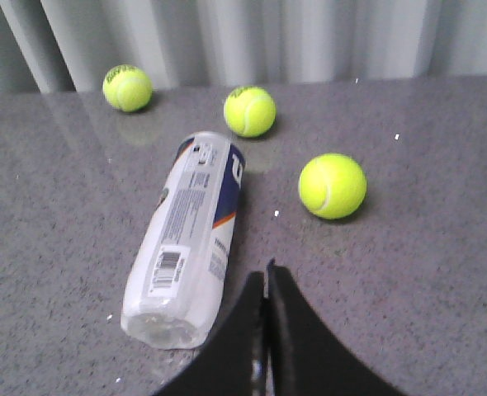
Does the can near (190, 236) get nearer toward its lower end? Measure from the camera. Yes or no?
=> yes
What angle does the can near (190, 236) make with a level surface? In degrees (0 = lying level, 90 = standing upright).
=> 2 degrees
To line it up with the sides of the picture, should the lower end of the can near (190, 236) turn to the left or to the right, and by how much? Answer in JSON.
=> {"turn": "right", "degrees": 13}
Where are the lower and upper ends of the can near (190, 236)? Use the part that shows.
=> (162, 349) and (214, 132)
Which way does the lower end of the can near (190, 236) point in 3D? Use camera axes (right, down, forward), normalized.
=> (-0.09, 0.71, -0.70)
